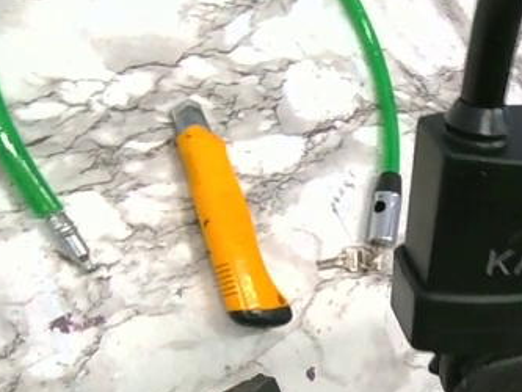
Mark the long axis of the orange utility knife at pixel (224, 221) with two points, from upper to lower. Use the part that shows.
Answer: (186, 101) and (260, 331)
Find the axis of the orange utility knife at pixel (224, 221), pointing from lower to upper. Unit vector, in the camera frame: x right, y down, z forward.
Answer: x=-0.27, y=-0.95, z=0.18
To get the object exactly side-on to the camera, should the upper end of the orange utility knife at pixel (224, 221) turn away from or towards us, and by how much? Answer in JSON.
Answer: {"turn": "towards", "degrees": 9}
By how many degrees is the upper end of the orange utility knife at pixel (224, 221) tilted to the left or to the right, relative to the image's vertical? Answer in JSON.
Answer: {"direction": "left", "degrees": 18}
